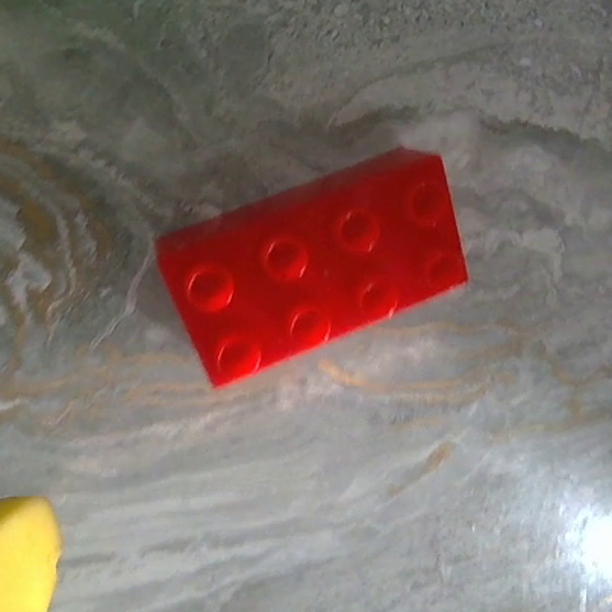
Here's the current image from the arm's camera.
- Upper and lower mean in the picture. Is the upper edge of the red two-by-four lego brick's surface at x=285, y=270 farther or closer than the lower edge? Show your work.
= Normal (right, down, forward): (0.22, 0.35, -0.91)
Result: Closer
